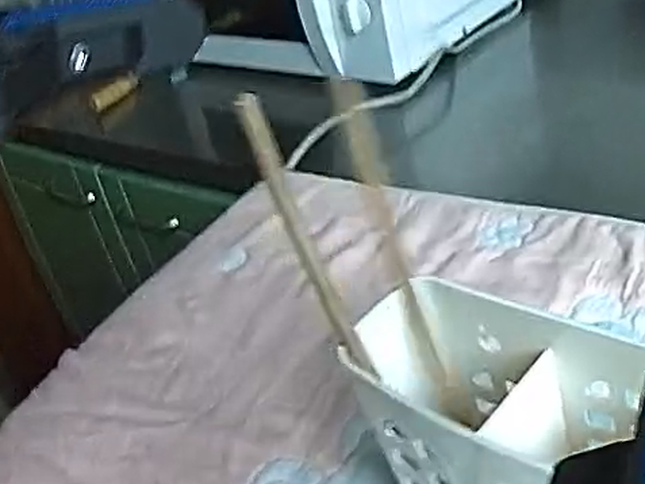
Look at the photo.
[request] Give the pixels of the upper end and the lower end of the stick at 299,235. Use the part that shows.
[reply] 241,93 and 365,372
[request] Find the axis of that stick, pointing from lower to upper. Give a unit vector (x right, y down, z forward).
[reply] x=-0.37, y=-0.81, z=-0.45
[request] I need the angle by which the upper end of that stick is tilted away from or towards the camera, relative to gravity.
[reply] Away by 4°.
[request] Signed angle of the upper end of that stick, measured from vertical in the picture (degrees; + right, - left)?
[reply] -24
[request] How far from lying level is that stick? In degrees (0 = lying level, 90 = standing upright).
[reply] 82°.
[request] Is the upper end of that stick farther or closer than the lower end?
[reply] Closer.
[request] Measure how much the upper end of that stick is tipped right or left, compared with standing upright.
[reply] Left by 7°.
